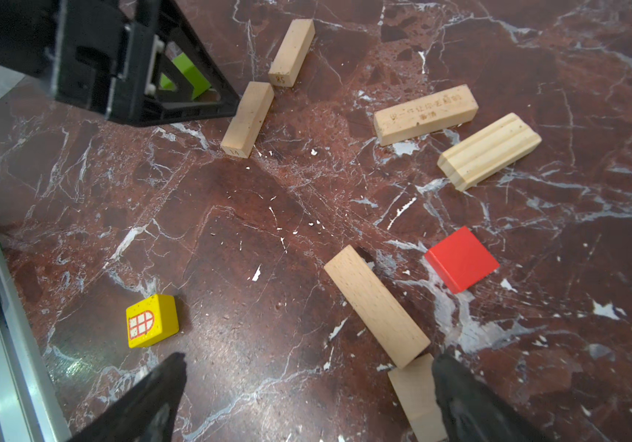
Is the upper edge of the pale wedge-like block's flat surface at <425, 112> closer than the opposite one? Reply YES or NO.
NO
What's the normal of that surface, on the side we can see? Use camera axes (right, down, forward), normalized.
(-0.17, -0.34, -0.92)
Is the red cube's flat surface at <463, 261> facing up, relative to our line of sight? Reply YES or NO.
YES
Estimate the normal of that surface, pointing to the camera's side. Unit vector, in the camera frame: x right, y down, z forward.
(-0.20, -0.37, -0.91)
